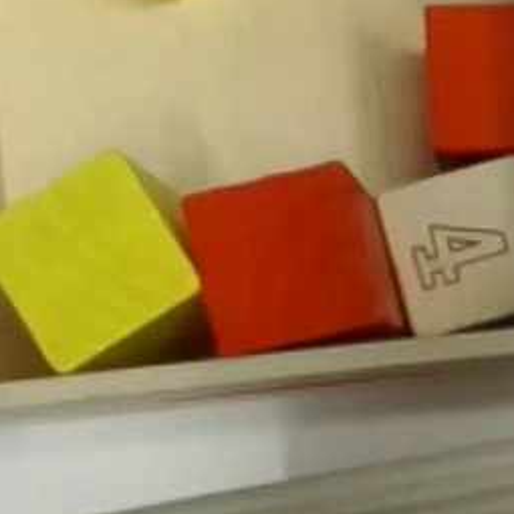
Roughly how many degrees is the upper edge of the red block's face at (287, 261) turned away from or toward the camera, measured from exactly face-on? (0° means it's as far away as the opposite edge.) Away from the camera by 6 degrees.
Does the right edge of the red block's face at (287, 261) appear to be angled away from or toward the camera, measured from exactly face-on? Toward the camera.
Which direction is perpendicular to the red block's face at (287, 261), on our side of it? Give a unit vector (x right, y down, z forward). (-0.19, -0.10, -0.98)
